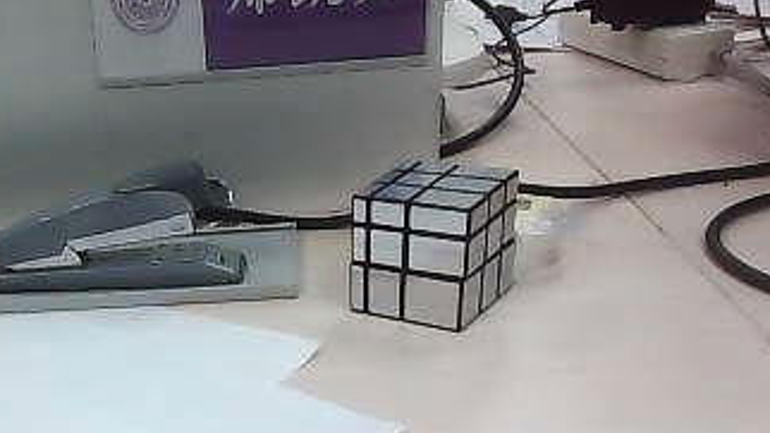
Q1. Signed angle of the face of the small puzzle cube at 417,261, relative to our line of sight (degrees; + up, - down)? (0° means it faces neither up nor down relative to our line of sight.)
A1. -20

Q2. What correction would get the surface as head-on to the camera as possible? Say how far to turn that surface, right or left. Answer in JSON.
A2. {"turn": "right", "degrees": 26}

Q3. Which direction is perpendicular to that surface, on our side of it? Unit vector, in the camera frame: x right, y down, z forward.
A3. (-0.44, 0.28, -0.85)

